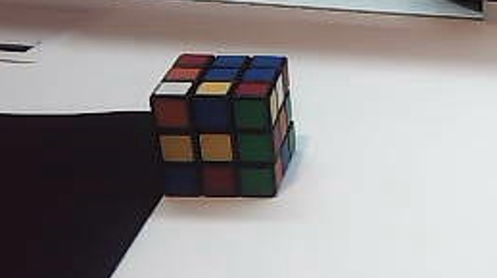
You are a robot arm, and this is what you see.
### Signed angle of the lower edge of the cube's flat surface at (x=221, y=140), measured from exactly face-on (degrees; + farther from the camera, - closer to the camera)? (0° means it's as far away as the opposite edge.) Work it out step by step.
Normal (right, down, forward): (-0.19, 0.46, -0.87)
Result: 28

